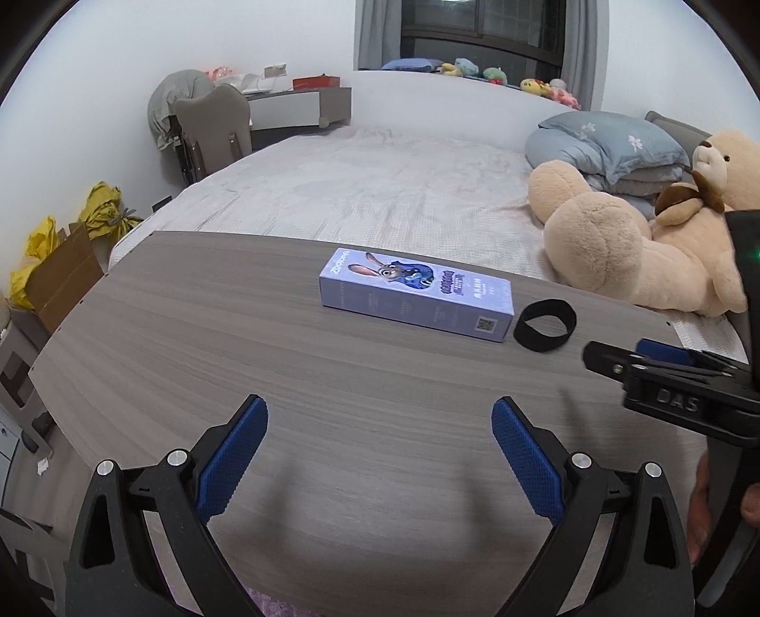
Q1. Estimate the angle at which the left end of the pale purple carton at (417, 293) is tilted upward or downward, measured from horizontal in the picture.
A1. Upward by 11 degrees.

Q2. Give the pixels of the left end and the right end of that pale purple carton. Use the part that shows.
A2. (319, 275) and (514, 314)

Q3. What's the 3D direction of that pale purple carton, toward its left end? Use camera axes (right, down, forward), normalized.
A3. (-0.97, -0.20, 0.17)

